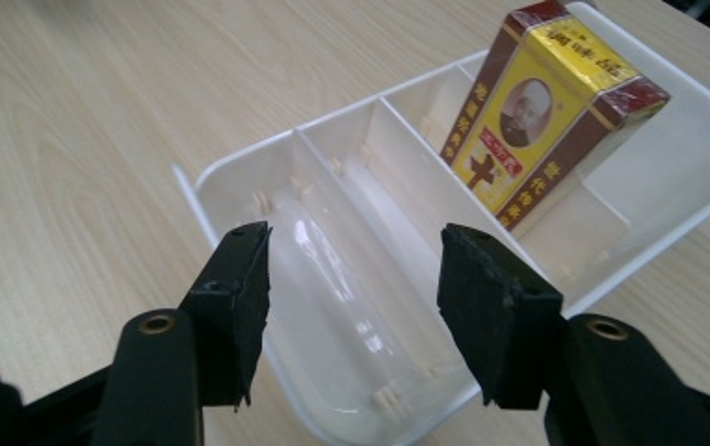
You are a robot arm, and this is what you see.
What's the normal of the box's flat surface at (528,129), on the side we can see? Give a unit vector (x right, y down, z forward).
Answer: [-0.87, 0.39, -0.31]
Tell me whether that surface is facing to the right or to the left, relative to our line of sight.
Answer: Left
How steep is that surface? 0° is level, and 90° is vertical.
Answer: 87°
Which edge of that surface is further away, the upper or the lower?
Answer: Lower
